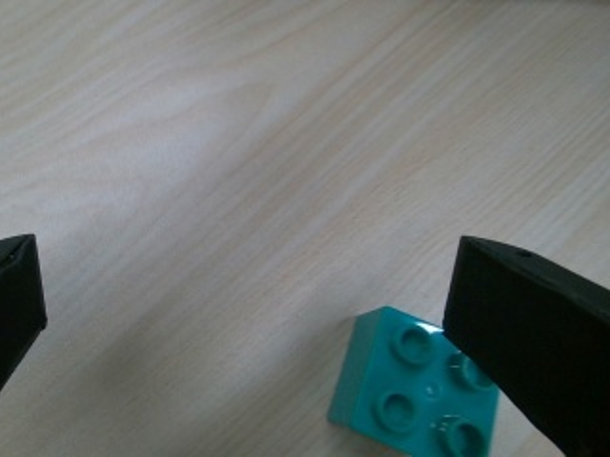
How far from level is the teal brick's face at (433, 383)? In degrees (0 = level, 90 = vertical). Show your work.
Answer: Normal (right, down, forward): x=0.25, y=-0.28, z=-0.93
Up: x=0.23, y=-0.33, z=-0.91
Result: 3 degrees.
